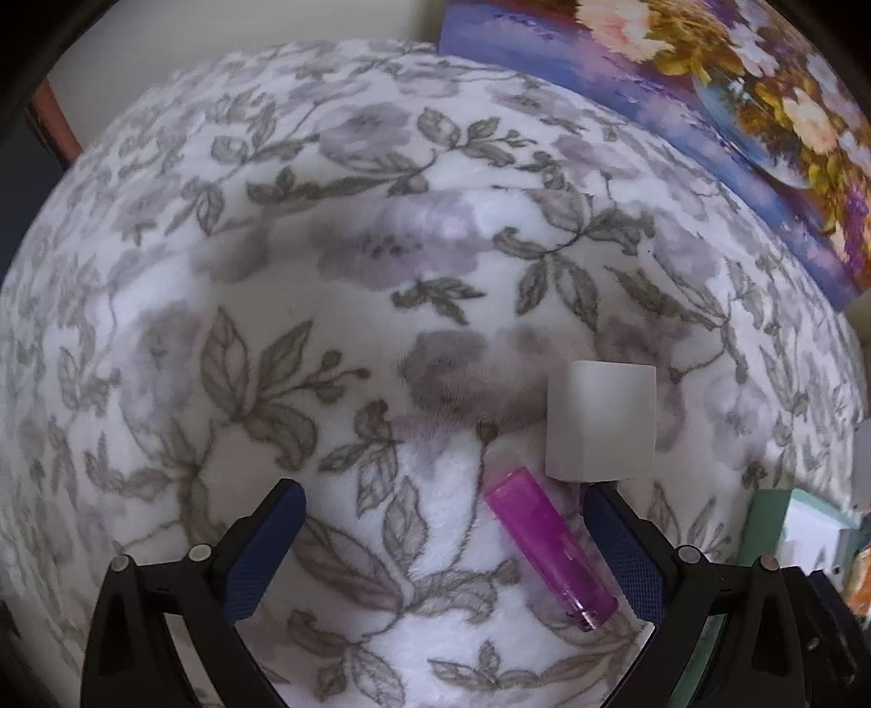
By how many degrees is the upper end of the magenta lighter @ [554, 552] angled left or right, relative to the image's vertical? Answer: left by 36 degrees
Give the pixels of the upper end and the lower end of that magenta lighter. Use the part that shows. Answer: [502, 479] and [605, 622]
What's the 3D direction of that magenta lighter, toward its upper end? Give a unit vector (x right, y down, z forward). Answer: [-0.57, -0.79, 0.21]
